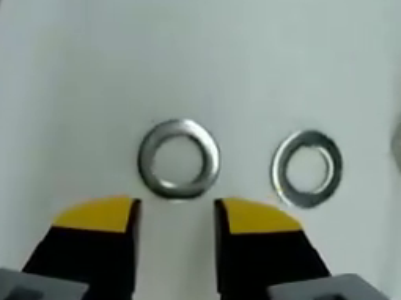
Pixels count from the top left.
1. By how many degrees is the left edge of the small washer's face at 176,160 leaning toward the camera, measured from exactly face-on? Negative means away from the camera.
1
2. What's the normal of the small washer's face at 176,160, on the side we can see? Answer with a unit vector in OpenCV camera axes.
[0.09, -0.01, -1.00]
